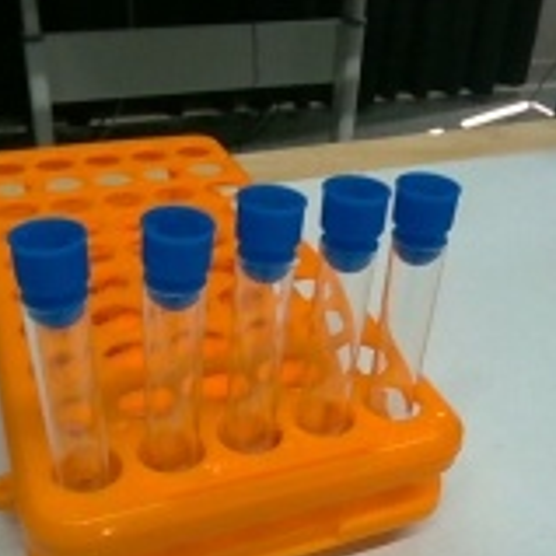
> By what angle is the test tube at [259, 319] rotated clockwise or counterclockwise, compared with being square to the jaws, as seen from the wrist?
6 deg clockwise.
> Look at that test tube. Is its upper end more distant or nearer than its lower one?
Nearer.
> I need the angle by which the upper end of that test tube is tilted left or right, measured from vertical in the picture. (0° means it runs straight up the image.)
6 deg right.
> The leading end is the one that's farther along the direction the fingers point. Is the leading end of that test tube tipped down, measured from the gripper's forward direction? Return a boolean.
True
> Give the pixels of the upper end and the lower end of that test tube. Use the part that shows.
[273, 186] and [246, 452]
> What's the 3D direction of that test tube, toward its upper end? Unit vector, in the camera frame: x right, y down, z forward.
[0.10, -0.84, -0.53]
